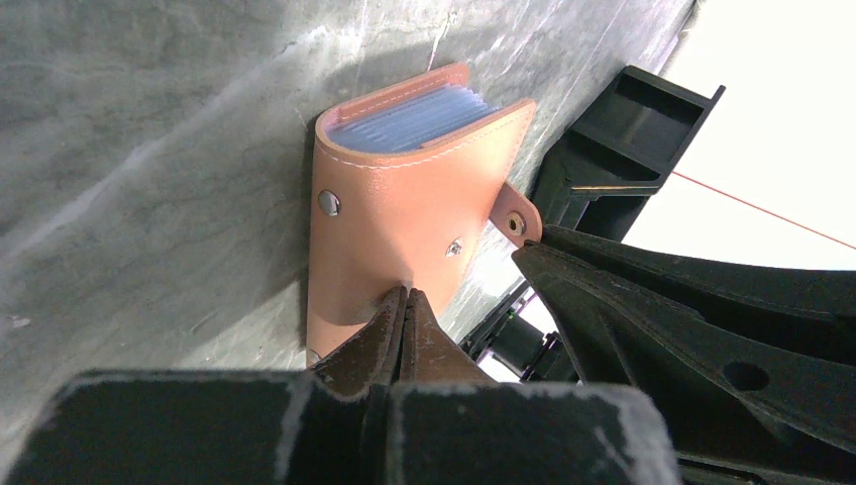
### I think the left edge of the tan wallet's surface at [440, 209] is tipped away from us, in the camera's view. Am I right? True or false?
False.

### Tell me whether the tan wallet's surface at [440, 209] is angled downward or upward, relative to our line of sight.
Down.

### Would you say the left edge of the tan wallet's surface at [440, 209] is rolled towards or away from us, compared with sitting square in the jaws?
Towards.

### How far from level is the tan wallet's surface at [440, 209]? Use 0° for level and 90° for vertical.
6°.

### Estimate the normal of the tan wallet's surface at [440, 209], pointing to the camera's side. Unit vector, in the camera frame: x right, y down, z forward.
(0.72, 0.57, -0.40)

